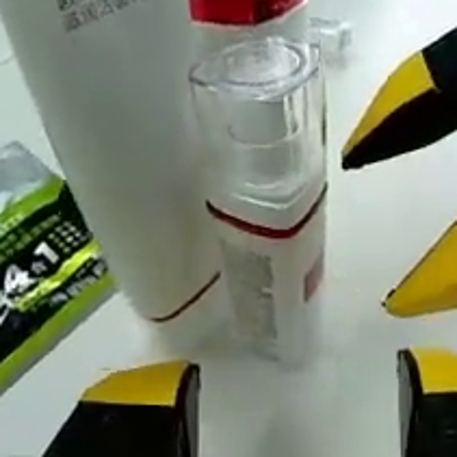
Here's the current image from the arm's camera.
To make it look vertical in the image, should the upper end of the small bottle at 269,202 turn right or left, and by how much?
Turn it 4 degrees right
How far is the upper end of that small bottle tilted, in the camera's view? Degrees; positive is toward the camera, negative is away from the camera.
44
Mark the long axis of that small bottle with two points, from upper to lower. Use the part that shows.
258,38 and 283,366
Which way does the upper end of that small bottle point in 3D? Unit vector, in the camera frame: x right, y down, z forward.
[-0.11, -0.75, -0.65]
